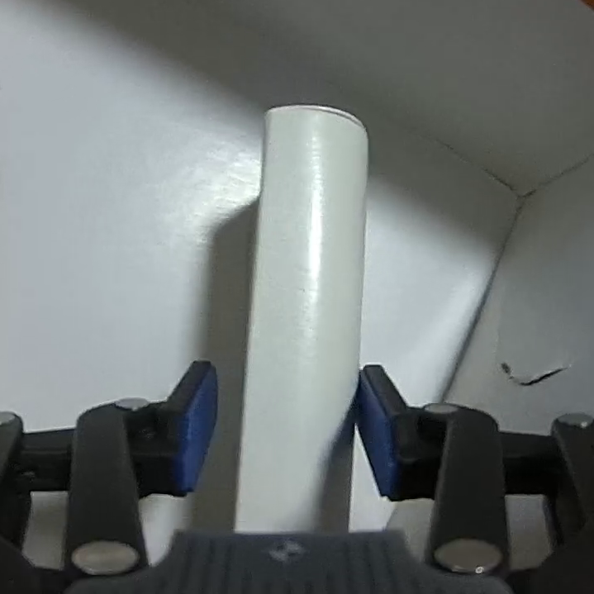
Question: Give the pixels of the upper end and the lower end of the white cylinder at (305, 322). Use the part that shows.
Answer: (323, 106) and (285, 536)

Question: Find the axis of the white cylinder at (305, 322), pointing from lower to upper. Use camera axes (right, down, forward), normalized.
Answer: (0.09, -0.97, 0.24)

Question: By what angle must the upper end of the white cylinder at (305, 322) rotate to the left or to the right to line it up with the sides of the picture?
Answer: Turn it left by 5°.

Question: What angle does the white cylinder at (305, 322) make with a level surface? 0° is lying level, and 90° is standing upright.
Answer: 2°.

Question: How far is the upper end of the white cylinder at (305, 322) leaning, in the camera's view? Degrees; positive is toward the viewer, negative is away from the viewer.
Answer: -13

